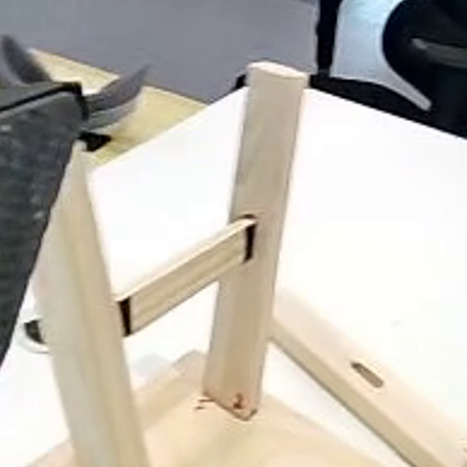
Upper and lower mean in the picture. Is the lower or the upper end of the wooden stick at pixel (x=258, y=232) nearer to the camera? upper
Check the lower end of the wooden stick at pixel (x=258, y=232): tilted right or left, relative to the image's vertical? left
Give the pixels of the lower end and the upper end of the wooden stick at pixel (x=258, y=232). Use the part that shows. (x=231, y=417) and (x=282, y=66)
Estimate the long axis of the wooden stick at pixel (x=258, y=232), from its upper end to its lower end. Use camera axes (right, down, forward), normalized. x=-0.10, y=0.89, z=0.44
